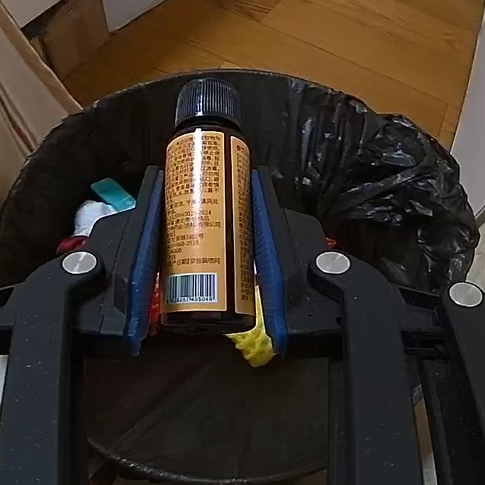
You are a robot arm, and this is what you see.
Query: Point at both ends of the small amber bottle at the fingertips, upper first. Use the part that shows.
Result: 204,77 and 209,335
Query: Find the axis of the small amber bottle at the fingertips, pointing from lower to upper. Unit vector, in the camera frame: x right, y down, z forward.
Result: [-0.06, -0.95, 0.31]
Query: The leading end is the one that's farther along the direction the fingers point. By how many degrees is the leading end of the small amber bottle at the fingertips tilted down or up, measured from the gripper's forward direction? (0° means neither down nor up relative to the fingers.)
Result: Up by 34 degrees.
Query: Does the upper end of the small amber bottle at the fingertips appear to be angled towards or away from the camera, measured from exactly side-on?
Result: Away from the camera.
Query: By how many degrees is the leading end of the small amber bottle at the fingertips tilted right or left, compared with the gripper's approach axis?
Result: Left by 1 degree.
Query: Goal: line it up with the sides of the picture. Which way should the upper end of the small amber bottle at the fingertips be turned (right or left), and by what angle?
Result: Turn it right by 1 degree.
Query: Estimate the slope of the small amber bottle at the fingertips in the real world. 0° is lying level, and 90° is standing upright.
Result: 4 degrees.
